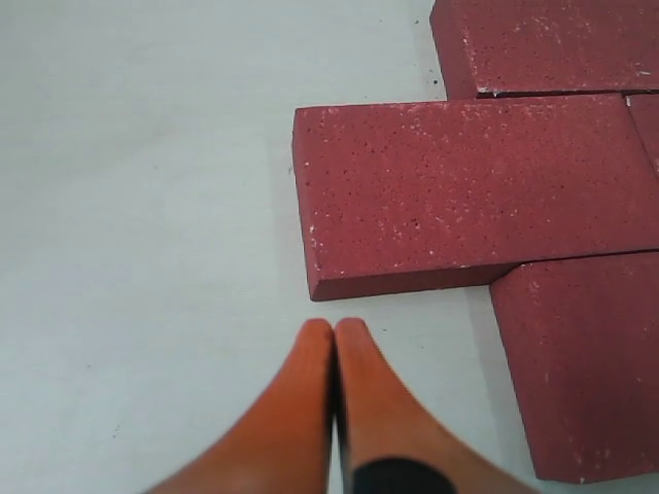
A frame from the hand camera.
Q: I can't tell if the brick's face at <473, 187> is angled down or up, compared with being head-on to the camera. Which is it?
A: up
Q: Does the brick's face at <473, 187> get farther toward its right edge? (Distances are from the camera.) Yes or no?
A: yes
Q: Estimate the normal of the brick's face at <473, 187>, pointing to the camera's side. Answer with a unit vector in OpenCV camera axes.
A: [0.12, -0.36, -0.92]
